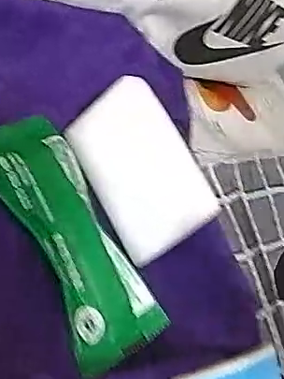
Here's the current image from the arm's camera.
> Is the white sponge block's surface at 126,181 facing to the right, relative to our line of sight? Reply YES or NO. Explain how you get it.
Normal (right, down, forward): (-0.24, 0.11, -0.96)
Result: NO
